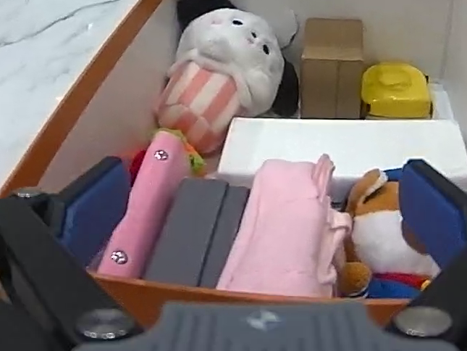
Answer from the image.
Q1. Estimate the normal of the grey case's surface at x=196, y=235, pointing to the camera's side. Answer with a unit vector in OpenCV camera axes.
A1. [-0.12, -0.80, -0.59]

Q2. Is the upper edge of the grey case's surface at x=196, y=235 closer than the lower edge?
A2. No.

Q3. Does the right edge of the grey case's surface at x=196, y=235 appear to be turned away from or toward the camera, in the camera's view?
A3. Toward.

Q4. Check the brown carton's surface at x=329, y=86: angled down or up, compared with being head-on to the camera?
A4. Down.

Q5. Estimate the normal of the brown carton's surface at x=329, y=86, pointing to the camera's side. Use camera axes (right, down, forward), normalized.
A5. [-0.20, 0.65, -0.74]

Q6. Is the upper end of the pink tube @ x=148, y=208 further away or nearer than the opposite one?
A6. Further away.

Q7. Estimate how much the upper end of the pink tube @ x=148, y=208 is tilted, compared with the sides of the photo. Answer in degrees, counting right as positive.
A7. 21

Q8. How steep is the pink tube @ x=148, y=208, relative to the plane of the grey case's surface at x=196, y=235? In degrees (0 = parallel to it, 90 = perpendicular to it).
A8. 5 deg.

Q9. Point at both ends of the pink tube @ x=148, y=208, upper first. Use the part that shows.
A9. x=177, y=134 and x=119, y=283

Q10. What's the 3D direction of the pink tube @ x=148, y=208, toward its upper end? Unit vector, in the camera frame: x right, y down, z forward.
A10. [0.17, -0.68, 0.72]

